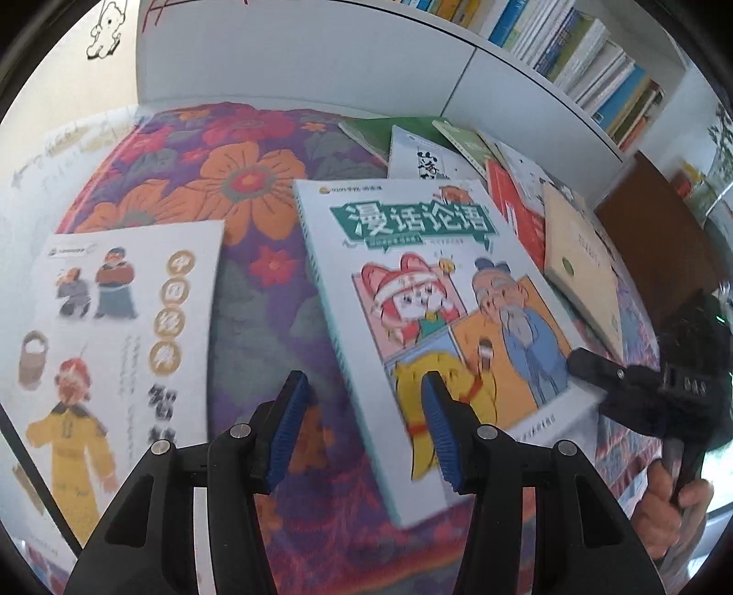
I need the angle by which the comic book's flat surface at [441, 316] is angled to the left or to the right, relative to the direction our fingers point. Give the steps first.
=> Normal (right, down, forward): x=0.20, y=-0.48, z=-0.85
Fingers: x=-0.02, y=-0.24, z=0.97
Result: 14 degrees right
